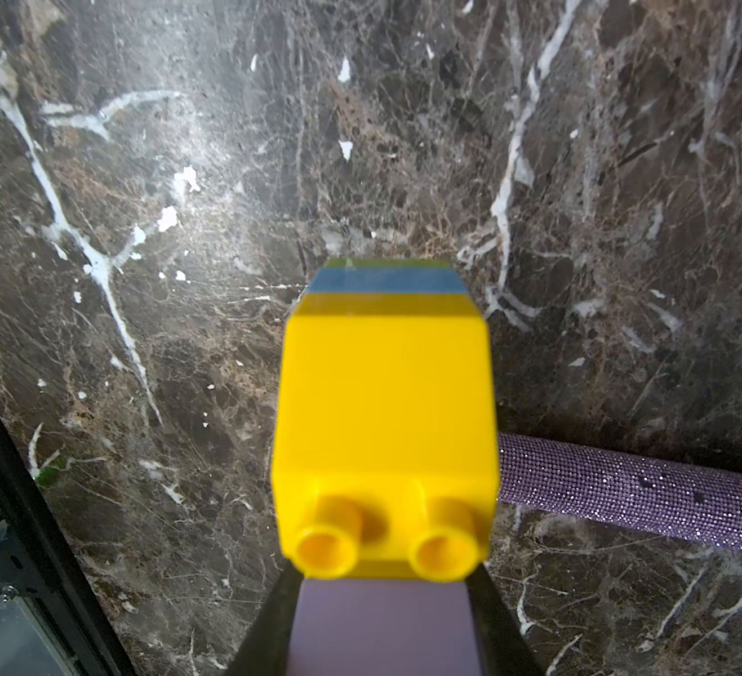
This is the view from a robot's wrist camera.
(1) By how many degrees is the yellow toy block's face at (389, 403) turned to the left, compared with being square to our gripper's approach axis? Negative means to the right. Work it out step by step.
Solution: Normal (right, down, forward): x=-0.01, y=-0.34, z=-0.94
Fingers: x=0.02, y=-0.43, z=0.90
Result: -1
